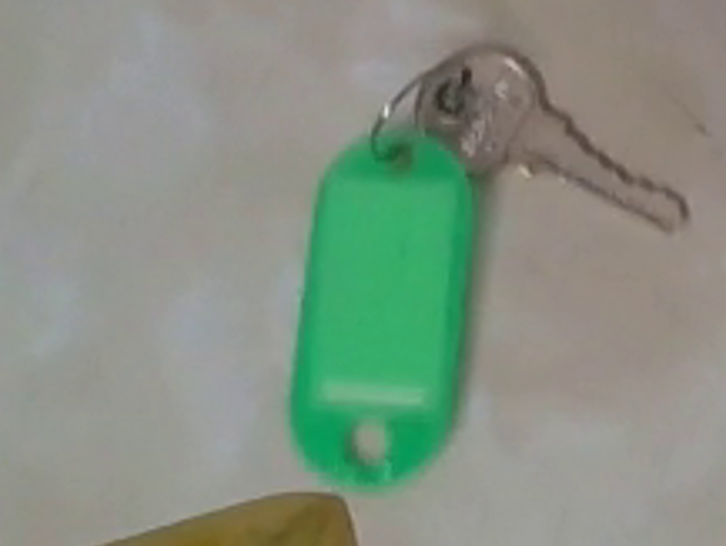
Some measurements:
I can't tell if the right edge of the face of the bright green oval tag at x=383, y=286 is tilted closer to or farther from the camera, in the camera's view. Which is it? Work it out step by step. Normal (right, down, forward): (-0.31, -0.05, -0.95)
Result: closer
